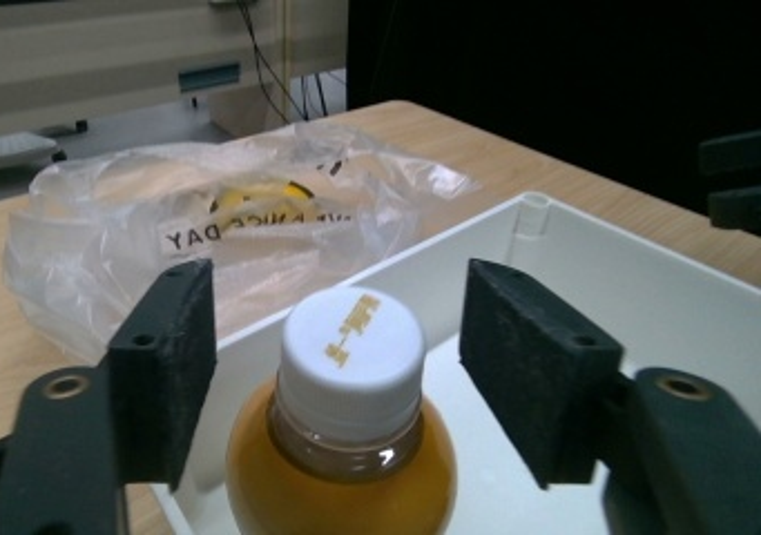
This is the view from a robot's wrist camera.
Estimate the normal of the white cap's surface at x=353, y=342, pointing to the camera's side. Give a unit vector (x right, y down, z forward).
[0.17, -0.71, -0.69]
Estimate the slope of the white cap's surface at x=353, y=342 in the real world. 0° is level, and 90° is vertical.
10 degrees
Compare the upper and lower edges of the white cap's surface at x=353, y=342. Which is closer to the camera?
the lower edge
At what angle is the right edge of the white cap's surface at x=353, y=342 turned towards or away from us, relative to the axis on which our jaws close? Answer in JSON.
{"direction": "away", "degrees": 2}
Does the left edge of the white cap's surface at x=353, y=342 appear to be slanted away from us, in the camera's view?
no
